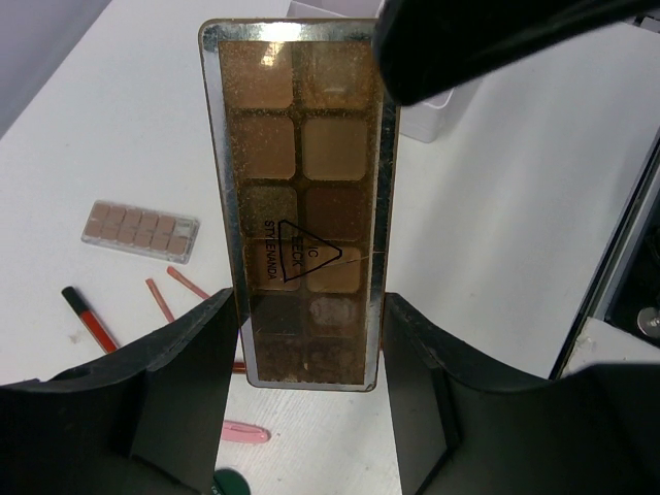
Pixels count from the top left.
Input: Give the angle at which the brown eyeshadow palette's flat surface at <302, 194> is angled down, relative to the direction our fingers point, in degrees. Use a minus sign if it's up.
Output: -22
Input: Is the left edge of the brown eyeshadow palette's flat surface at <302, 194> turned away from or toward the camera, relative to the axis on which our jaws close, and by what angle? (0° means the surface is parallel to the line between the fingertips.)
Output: 2° away
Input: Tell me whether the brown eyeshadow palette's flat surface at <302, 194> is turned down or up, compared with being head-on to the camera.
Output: down
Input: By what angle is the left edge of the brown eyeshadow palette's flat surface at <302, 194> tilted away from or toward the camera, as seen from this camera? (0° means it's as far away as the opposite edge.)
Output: 6° away
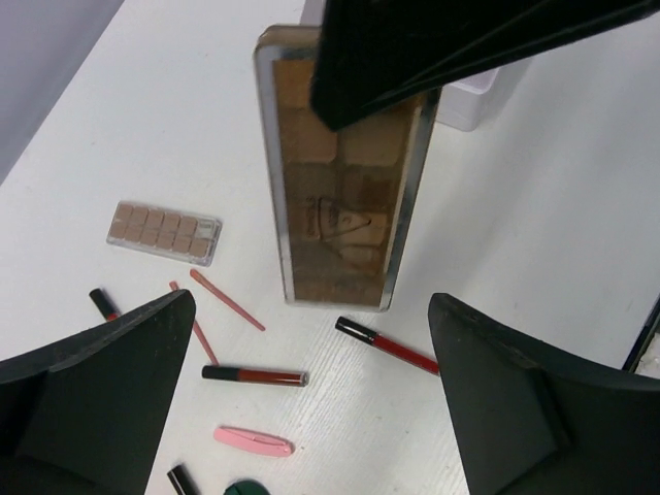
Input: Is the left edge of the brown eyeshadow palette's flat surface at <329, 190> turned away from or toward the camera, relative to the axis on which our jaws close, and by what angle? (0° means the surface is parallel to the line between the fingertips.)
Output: 8° away
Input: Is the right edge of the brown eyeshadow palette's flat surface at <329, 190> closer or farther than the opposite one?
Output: closer
